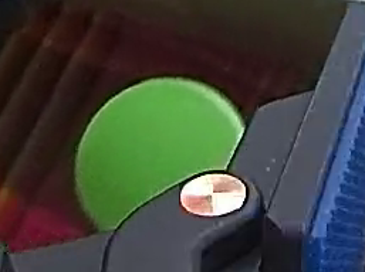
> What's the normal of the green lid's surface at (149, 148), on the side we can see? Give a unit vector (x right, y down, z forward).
(-0.35, -0.41, -0.84)
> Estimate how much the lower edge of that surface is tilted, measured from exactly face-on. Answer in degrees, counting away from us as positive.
-26
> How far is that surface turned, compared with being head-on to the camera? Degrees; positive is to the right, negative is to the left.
-24
